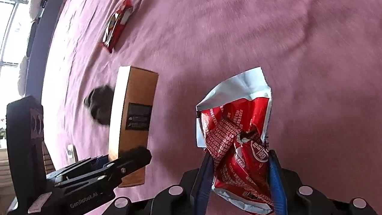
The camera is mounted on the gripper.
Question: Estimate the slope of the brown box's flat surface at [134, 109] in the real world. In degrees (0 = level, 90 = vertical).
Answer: 77°

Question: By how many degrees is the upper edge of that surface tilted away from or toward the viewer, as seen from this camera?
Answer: toward by 12°

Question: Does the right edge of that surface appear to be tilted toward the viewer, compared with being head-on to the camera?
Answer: no

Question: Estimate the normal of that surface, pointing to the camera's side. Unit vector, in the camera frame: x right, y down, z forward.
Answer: [0.61, 0.18, -0.77]

